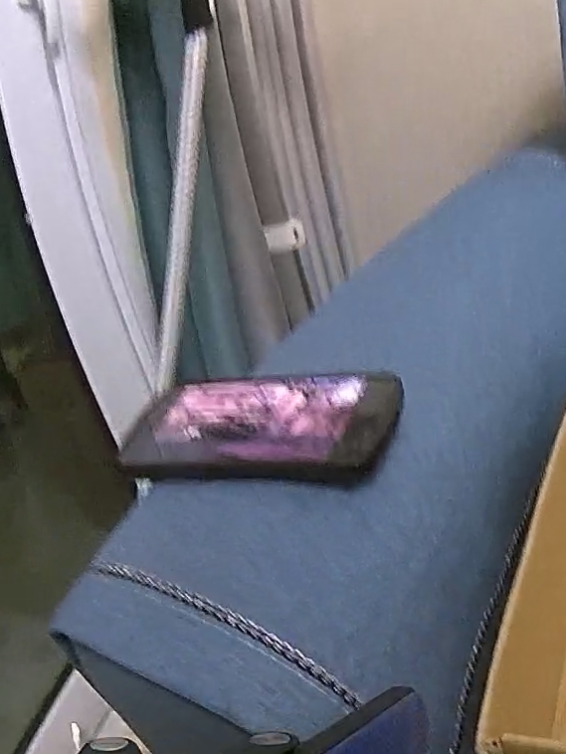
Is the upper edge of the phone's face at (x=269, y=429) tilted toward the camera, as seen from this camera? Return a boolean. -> False
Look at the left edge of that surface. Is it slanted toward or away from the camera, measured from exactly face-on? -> Away.
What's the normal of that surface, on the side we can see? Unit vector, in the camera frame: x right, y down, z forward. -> x=-0.25, y=-0.83, z=-0.50
